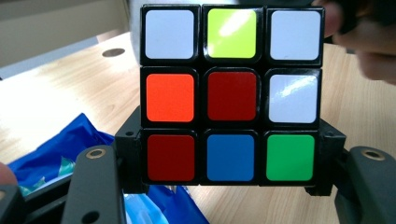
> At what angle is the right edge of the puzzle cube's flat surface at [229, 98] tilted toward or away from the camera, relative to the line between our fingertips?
3° toward
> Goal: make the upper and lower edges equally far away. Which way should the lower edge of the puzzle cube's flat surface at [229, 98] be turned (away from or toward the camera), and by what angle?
turn it 3° toward the camera
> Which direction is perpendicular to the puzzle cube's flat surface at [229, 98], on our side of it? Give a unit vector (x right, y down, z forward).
x=-0.04, y=0.12, z=-0.99
